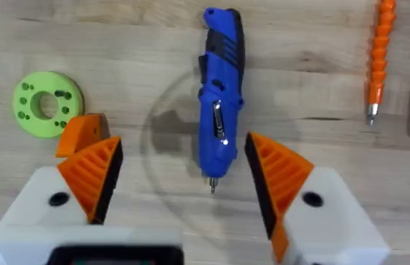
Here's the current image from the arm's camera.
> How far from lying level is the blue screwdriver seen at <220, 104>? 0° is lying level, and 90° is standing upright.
4°.
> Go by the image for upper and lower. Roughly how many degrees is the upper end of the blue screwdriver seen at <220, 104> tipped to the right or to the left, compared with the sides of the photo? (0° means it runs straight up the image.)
Right by 4°.
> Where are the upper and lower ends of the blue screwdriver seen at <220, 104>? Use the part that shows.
<227, 8> and <213, 193>
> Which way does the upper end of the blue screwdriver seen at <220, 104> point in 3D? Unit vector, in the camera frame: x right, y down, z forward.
x=0.07, y=-0.99, z=-0.08
